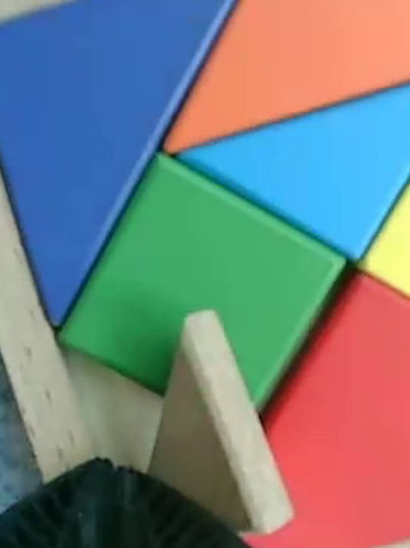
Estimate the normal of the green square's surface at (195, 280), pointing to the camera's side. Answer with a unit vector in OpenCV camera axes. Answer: [0.03, 0.08, -1.00]
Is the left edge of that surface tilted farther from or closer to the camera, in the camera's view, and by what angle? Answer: Closer by 1 degree
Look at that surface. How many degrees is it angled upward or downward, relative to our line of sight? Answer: Down by 5 degrees
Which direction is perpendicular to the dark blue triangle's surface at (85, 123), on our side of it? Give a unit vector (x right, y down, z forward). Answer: [0.04, 0.08, -1.00]
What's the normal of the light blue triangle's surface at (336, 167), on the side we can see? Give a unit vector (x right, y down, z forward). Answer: [0.05, 0.06, -1.00]
